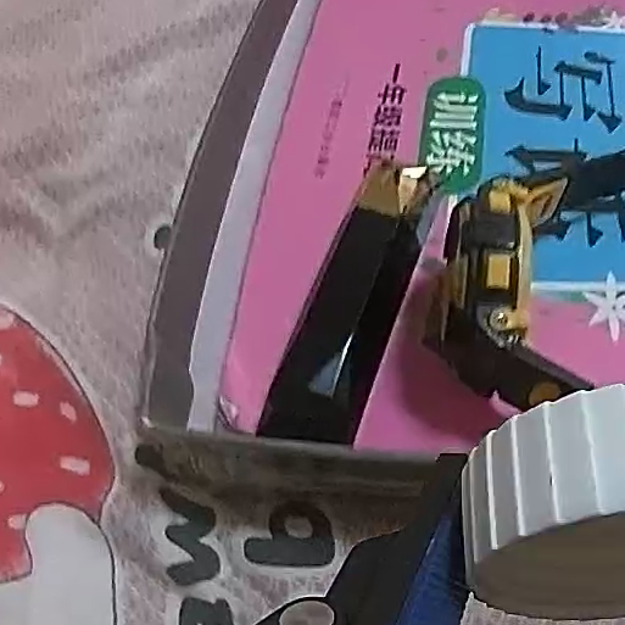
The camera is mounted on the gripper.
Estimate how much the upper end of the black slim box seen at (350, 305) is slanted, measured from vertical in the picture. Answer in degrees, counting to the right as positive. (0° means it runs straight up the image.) 21
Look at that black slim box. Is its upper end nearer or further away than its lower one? Further away
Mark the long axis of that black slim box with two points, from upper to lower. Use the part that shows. (409, 162) and (298, 452)
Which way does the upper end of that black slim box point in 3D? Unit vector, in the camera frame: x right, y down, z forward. [0.36, -0.86, 0.37]
